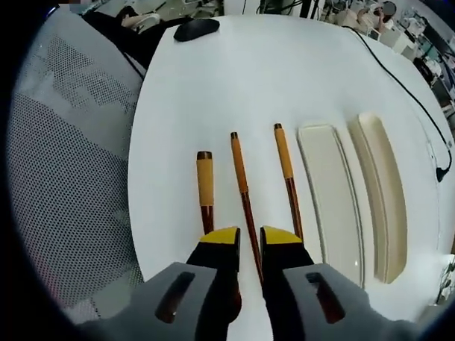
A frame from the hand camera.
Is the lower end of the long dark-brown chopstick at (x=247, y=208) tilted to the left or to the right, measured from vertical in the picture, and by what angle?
11 deg to the right

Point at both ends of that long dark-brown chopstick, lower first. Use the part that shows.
(x=262, y=283) and (x=233, y=132)

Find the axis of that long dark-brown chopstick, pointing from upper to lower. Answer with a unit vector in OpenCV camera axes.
(0.15, 0.95, -0.26)

